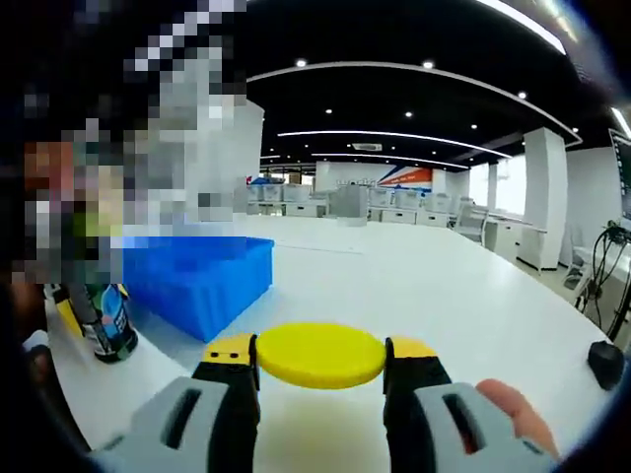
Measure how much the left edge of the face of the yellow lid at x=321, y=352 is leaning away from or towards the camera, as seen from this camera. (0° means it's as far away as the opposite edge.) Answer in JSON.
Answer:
{"direction": "towards", "degrees": 5}
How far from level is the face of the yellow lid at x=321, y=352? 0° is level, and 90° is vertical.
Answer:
10°.
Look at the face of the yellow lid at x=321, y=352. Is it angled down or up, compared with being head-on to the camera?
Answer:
Up.
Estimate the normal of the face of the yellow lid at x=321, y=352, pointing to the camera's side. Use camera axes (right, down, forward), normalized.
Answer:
(0.06, -1.00, -0.06)
